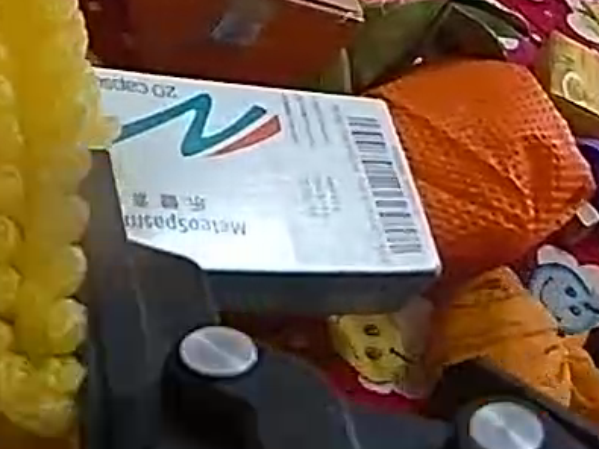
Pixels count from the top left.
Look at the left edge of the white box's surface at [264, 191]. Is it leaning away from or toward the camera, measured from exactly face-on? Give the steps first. Normal (right, down, forward): (0.48, -0.48, -0.73)
Result: toward
